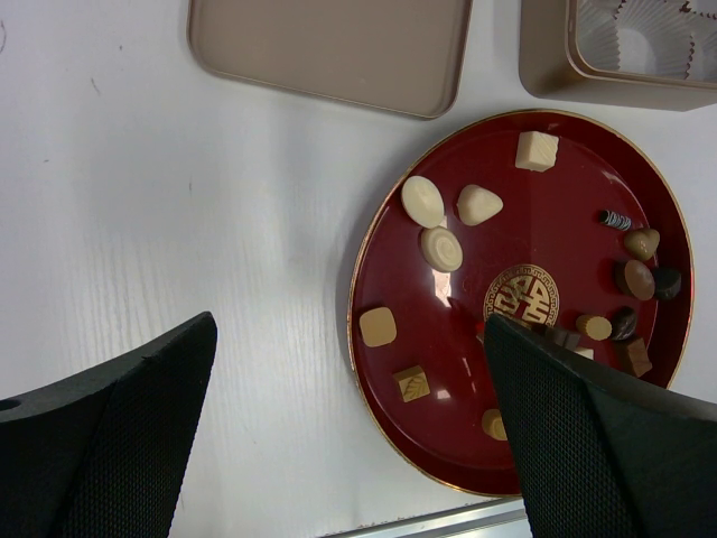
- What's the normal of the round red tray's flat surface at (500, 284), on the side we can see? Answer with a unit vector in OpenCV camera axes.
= [0.24, 0.11, -0.96]
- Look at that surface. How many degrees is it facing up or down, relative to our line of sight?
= 10° down
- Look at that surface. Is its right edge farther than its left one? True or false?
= true
